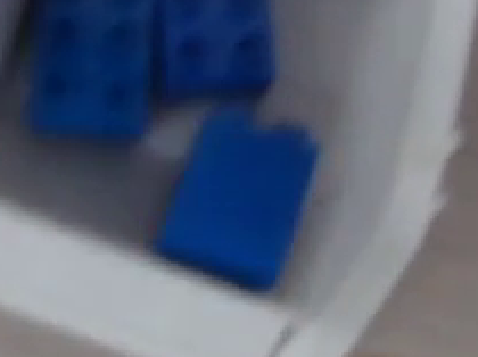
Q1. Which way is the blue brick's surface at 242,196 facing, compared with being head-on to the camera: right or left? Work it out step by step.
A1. Normal (right, down, forward): (0.18, -0.19, -0.97)
Result: right

